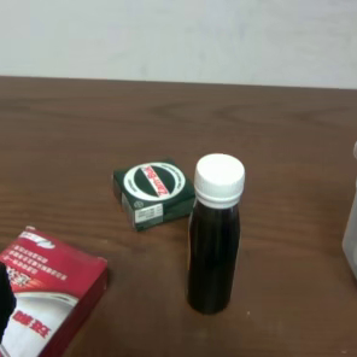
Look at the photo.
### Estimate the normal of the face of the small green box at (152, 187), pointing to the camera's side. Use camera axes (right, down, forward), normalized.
x=0.07, y=-0.74, z=-0.67

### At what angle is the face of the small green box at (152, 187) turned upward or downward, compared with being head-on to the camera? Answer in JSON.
{"direction": "up", "degrees": 46}

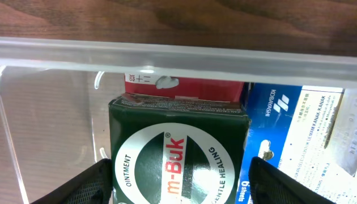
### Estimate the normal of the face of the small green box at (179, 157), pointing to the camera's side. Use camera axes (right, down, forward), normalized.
x=-0.06, y=0.26, z=-0.96

